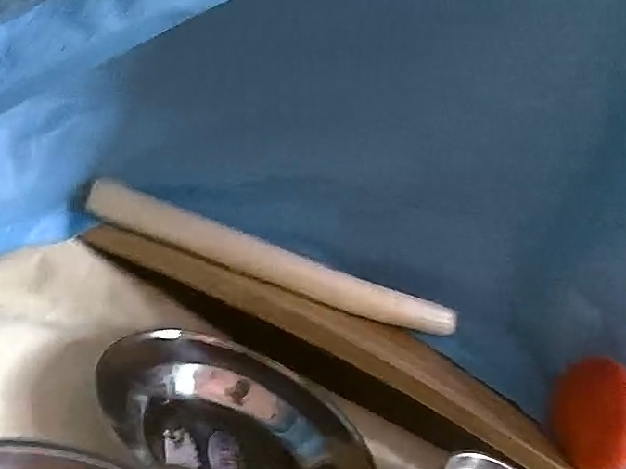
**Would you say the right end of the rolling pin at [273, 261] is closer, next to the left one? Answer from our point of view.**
nope

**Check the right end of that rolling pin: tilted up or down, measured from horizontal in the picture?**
down

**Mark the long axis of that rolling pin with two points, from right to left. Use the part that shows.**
[451, 340] and [87, 199]

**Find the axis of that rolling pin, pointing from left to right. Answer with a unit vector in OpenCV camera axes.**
(0.90, 0.33, 0.27)

